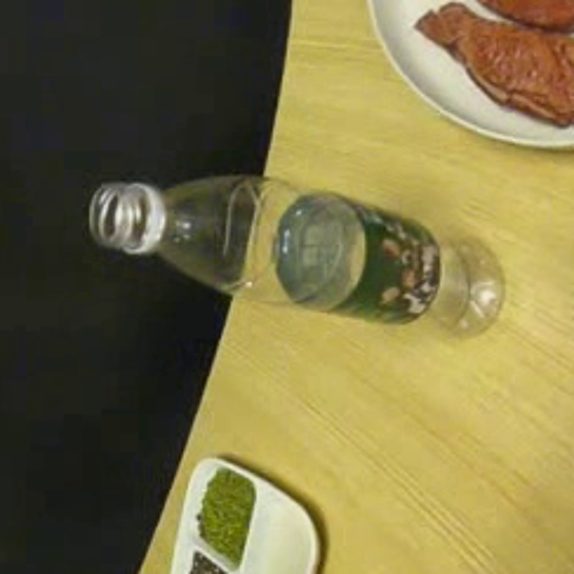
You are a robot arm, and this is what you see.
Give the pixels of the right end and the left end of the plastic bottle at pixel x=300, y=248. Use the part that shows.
x=501, y=303 and x=91, y=214

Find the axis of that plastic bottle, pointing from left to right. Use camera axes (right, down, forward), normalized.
(0.85, 0.14, 0.50)

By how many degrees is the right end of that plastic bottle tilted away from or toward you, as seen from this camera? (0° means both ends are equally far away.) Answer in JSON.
{"direction": "away", "degrees": 33}

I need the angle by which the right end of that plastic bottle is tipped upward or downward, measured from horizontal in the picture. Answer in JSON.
{"direction": "down", "degrees": 12}

